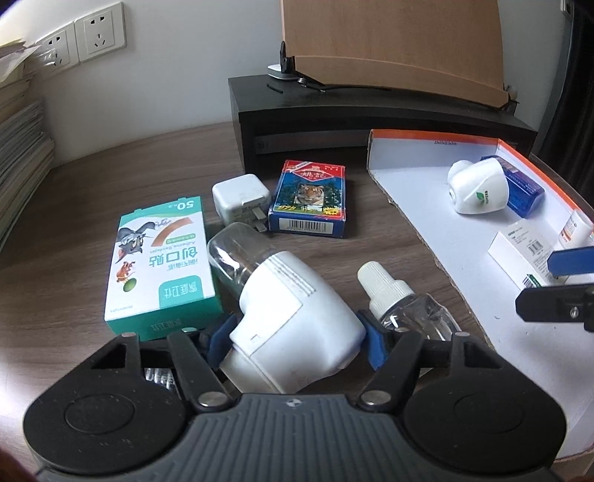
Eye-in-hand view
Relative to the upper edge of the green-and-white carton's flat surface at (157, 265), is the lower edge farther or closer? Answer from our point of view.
Closer
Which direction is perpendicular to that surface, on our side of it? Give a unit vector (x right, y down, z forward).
x=0.02, y=-0.71, z=-0.70
